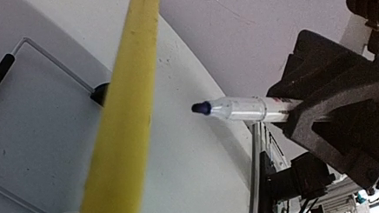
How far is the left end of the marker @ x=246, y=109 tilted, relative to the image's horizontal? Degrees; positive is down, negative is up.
-1
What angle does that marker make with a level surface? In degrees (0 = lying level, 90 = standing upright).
19°
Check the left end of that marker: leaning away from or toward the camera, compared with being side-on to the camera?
toward
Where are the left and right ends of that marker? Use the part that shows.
x=191, y=108 and x=301, y=111
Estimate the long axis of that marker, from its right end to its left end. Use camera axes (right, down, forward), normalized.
[-0.77, 0.01, -0.64]
